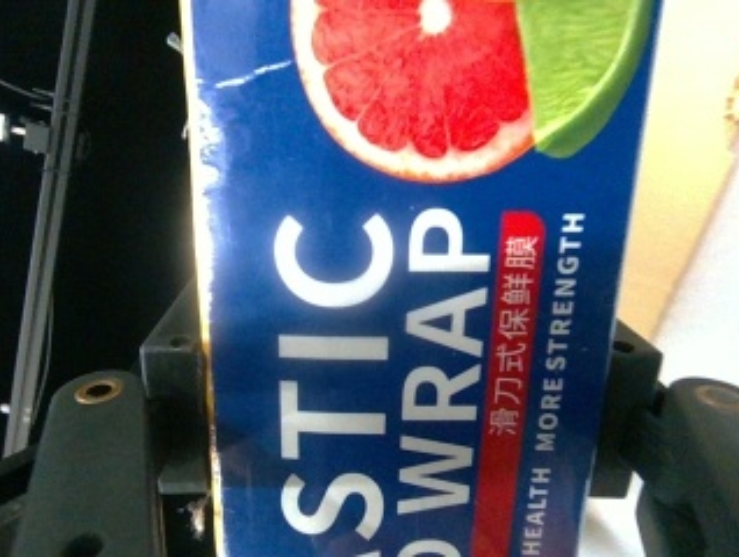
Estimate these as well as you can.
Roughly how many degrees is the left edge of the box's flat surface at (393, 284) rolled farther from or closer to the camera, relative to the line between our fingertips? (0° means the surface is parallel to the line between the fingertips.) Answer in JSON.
{"direction": "farther", "degrees": 2}
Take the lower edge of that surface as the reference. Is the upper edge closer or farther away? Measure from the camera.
Closer.
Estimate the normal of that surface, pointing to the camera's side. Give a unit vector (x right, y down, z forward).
[0.05, 0.27, -0.96]
